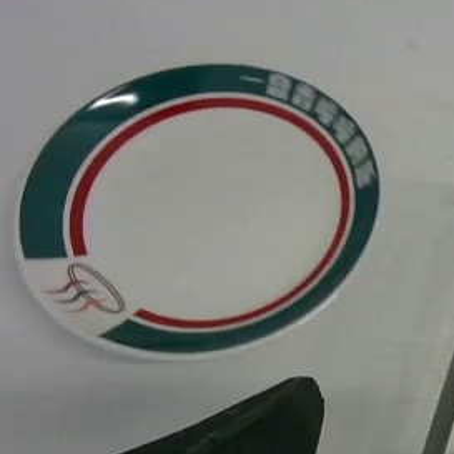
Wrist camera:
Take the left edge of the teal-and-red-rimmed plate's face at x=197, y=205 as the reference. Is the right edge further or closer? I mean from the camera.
closer
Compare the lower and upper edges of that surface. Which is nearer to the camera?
the lower edge
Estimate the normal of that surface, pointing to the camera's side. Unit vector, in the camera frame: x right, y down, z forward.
[-0.23, -0.27, -0.94]
